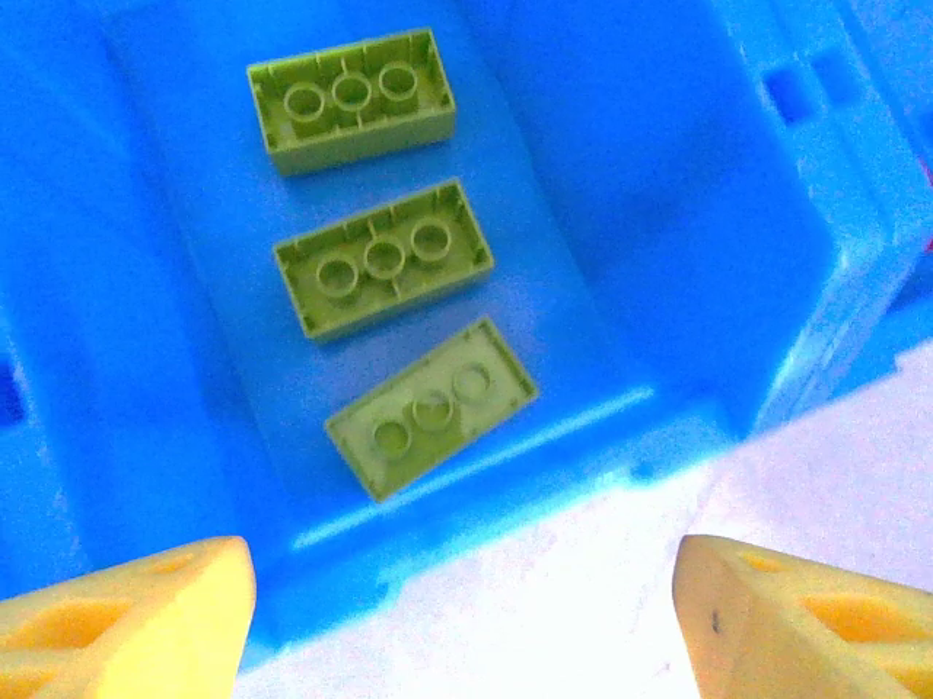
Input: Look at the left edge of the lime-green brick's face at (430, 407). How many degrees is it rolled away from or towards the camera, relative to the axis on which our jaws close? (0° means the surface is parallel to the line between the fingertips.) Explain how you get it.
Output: Normal (right, down, forward): x=0.07, y=-0.19, z=-0.98
Line between the fingertips: x=1.00, y=-0.01, z=0.01
Result: Towards the camera by 3 deg
